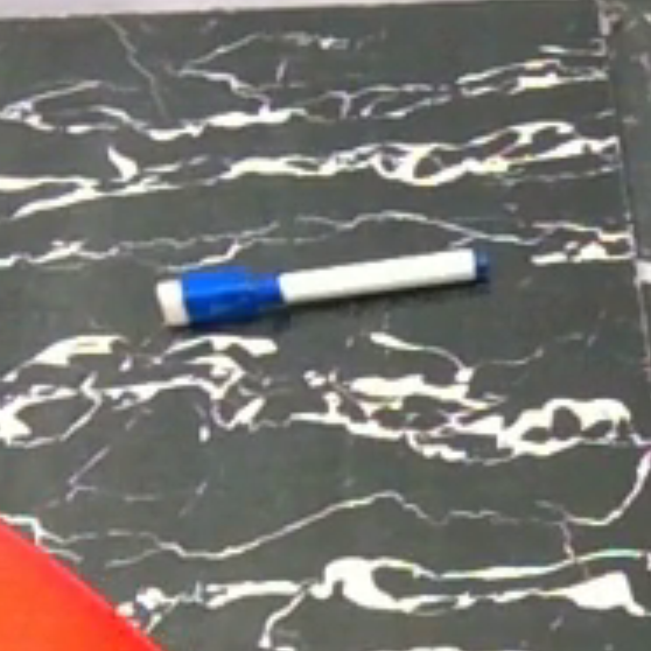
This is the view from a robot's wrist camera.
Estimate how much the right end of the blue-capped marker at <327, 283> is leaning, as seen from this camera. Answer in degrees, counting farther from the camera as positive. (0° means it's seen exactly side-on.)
1

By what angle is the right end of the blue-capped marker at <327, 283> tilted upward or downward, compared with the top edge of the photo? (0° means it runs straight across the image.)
7° upward

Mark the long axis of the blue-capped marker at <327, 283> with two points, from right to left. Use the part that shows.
<489, 265> and <158, 303>

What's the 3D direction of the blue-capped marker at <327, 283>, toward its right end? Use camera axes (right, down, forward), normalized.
[0.99, -0.17, 0.02]

